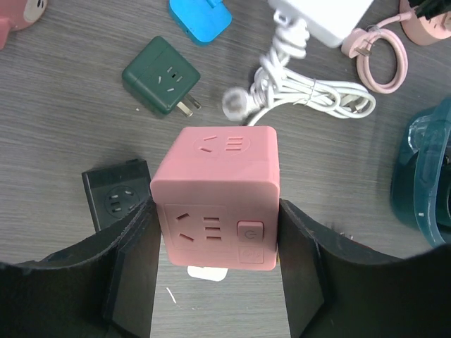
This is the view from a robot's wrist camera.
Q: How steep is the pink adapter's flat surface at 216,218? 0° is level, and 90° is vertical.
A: 36 deg
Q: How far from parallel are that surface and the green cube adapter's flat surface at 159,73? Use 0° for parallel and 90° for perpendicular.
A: 36 deg
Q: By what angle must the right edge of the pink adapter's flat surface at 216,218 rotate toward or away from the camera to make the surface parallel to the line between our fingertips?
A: turn it away from the camera by 9 deg
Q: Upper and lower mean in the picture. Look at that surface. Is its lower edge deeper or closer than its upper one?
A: deeper
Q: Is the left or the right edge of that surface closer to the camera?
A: the right edge
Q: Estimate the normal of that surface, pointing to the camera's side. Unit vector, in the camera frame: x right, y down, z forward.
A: [-0.14, 0.47, -0.87]
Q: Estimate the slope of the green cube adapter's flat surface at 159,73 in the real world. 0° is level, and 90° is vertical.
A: 1 deg
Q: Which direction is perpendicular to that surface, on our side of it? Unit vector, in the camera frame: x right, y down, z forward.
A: [0.33, 0.06, -0.94]
